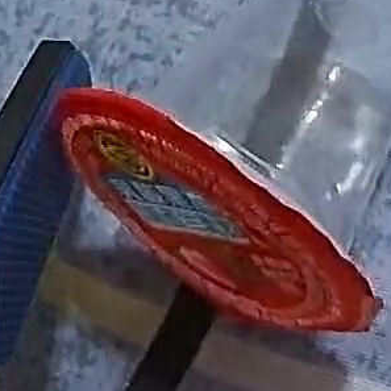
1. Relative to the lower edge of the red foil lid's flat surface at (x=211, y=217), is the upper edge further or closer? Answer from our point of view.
closer
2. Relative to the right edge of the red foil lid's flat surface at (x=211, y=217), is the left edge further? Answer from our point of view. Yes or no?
yes
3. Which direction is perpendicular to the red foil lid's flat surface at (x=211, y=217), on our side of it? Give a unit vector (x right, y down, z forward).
x=-0.47, y=0.71, z=-0.52
